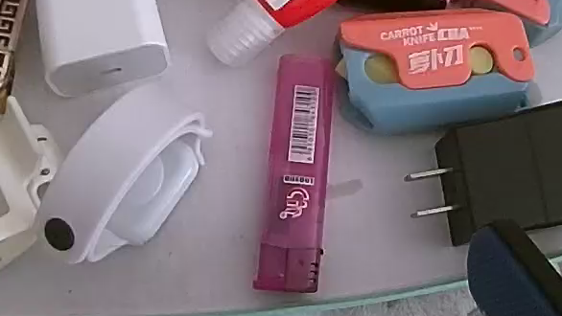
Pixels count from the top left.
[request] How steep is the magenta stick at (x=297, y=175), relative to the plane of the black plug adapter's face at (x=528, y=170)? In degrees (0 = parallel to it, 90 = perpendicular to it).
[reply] 1 degree
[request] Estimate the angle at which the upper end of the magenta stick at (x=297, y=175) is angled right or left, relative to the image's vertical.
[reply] right by 4 degrees
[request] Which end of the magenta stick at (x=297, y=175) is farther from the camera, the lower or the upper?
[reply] the upper end
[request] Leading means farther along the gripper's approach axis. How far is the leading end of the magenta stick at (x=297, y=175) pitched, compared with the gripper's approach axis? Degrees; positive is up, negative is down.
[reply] 51
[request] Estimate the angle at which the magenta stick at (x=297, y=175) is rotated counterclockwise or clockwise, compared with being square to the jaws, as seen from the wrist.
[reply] clockwise by 7 degrees
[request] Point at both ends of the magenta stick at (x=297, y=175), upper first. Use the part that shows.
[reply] (x=303, y=55) and (x=288, y=294)
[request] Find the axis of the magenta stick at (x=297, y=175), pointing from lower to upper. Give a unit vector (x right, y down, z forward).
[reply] (0.06, -0.97, 0.23)
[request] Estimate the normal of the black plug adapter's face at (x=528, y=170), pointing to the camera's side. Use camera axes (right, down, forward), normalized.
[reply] (-0.04, -0.21, -0.98)
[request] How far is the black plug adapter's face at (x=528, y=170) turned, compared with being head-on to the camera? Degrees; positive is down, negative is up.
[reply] -12
